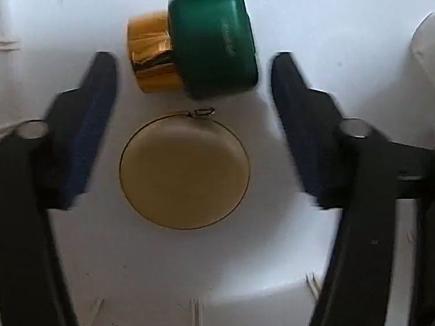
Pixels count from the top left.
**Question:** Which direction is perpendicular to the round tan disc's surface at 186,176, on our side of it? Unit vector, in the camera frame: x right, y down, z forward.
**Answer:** [0.09, 0.36, -0.93]

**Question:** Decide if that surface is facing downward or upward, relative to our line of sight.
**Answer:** Down.

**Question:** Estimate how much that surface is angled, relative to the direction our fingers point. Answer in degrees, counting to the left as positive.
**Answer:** 0

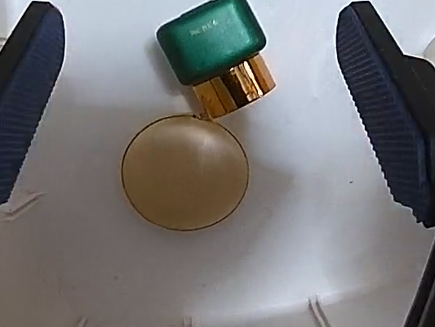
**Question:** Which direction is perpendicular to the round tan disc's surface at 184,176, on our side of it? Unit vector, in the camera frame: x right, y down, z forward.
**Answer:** [0.07, 0.24, -0.97]

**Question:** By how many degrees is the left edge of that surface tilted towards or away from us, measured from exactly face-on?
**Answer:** 0 degrees.

